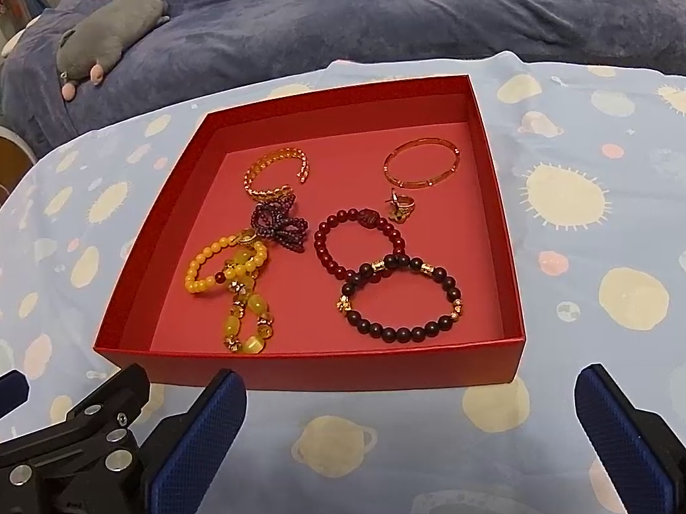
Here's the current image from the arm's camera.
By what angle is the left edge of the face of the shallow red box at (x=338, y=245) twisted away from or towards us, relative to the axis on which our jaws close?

6 degrees away.

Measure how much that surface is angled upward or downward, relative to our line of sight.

41 degrees up.

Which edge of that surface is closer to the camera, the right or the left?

Right.

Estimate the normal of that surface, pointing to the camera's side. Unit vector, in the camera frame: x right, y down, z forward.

(-0.24, -0.61, -0.75)

